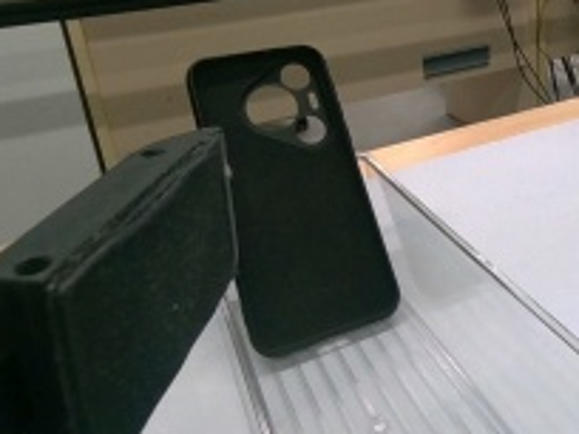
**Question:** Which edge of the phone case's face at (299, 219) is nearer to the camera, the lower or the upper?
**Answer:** Lower.

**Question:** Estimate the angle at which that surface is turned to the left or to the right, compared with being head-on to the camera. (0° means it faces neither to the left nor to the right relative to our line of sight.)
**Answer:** 5 deg right.

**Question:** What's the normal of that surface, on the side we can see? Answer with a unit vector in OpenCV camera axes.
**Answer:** [0.07, -0.24, -0.97]

